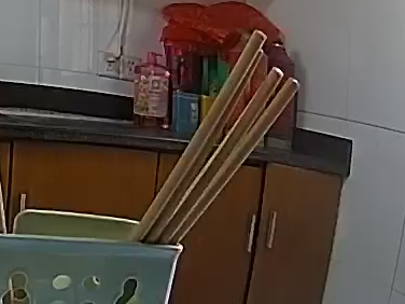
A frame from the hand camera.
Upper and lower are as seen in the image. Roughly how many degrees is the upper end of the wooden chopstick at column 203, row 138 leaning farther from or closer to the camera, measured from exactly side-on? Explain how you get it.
Ends: upper column 262, row 32; lower column 138, row 242
Axis, lower to upper (right, down, forward): (0.55, -0.83, -0.11)
Result: Closer by 6°

